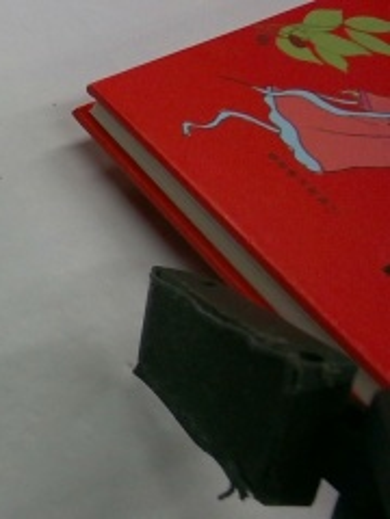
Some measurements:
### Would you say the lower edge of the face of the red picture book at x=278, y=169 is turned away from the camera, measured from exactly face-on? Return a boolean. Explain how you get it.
Normal (right, down, forward): (0.46, -0.47, -0.75)
Result: False

